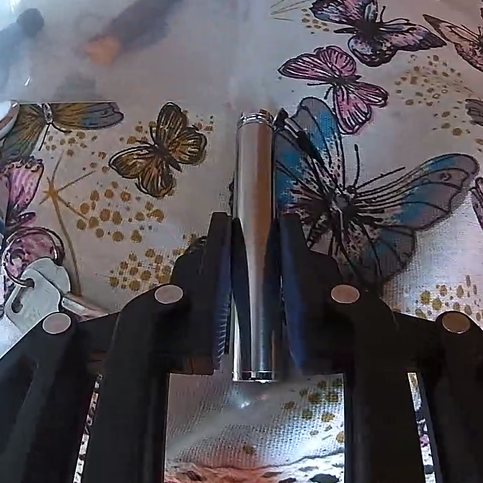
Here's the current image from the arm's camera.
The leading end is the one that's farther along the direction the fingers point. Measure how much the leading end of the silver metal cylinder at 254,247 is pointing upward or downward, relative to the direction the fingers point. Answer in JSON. {"direction": "up", "degrees": 35}
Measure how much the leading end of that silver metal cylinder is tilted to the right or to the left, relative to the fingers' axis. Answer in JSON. {"direction": "left", "degrees": 1}
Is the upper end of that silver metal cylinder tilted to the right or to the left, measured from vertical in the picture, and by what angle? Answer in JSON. {"direction": "left", "degrees": 1}
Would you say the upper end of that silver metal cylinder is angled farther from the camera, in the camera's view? yes
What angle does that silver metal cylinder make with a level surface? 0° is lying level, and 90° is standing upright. 3°
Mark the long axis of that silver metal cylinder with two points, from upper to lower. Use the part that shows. 252,111 and 256,381
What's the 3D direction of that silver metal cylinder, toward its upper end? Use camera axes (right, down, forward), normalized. [0.01, -0.92, 0.40]
